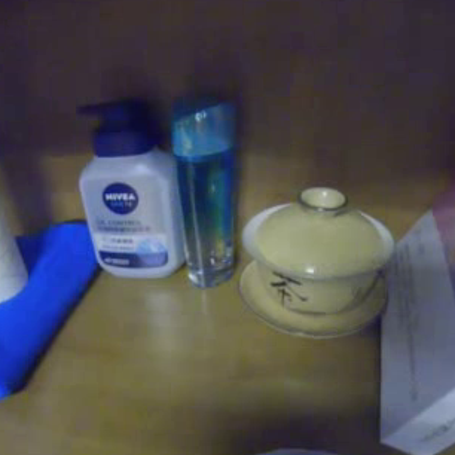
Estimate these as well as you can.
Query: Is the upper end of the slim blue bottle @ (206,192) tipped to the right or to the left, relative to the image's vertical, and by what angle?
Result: 2° to the left
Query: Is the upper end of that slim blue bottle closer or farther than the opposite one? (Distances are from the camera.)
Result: closer
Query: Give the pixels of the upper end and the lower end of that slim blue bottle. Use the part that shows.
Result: (204,99) and (212,287)
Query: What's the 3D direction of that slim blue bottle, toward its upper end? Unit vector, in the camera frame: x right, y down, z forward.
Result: (-0.03, -0.88, -0.47)
